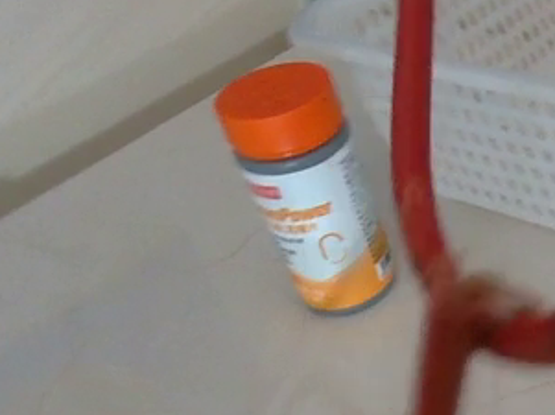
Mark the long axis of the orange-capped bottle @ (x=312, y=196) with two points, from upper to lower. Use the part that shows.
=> (x=258, y=69) and (x=360, y=309)
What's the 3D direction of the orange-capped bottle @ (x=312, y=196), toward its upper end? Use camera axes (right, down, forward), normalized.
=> x=-0.35, y=-0.82, z=-0.45
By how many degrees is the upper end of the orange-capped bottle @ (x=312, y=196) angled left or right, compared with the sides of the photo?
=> Left by 23°.
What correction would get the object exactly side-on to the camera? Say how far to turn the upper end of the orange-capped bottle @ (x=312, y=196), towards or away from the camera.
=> Turn it away from the camera by 27°.
